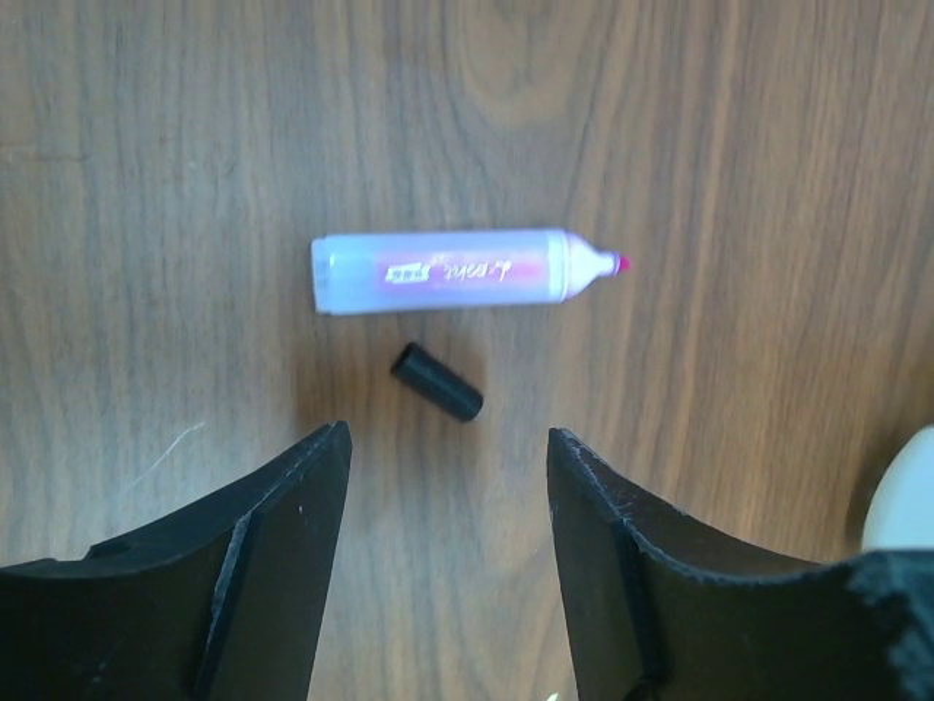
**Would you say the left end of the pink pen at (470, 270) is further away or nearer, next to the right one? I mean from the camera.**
Nearer.

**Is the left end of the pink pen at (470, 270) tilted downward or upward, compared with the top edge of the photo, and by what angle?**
Downward by 3 degrees.

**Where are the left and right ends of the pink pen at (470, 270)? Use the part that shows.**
(313, 278) and (628, 263)

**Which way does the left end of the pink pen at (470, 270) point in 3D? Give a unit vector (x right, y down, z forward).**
x=-0.96, y=0.08, z=-0.26

